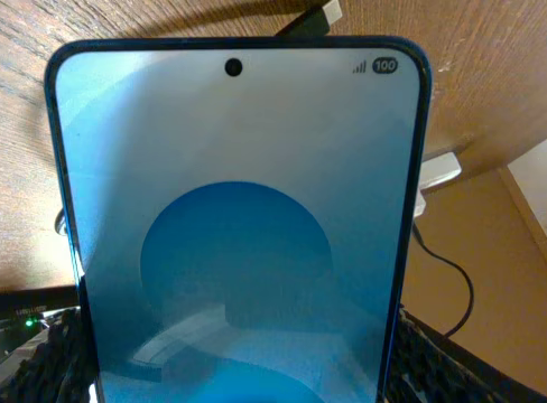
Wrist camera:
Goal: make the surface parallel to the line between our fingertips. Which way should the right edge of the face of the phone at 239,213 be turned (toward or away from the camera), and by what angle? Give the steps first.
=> Normal (right, down, forward): [0.03, 0.35, -0.93]
Line between the fingertips: [1.00, 0.01, 0.09]
Result: Turn it away from the camera by 3 degrees
